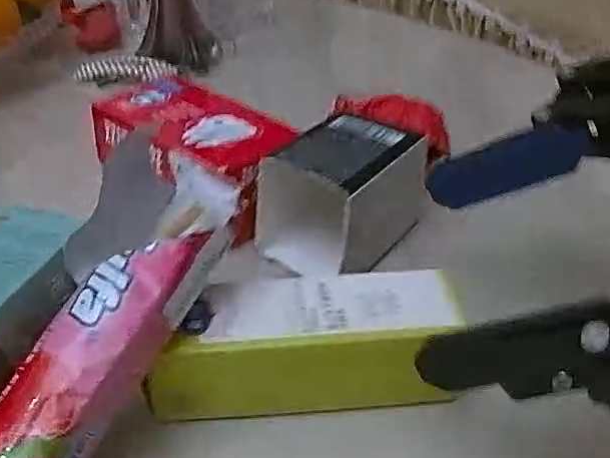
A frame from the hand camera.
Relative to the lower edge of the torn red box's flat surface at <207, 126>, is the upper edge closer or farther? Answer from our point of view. Farther
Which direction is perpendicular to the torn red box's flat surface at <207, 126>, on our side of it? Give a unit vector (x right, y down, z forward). [0.02, -0.83, -0.56]
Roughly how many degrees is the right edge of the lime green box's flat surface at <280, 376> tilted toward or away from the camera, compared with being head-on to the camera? 8 degrees away
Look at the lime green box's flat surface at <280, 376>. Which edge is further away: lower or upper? Lower
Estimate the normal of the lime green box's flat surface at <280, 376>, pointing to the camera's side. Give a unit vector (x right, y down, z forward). [0.15, 0.50, -0.85]
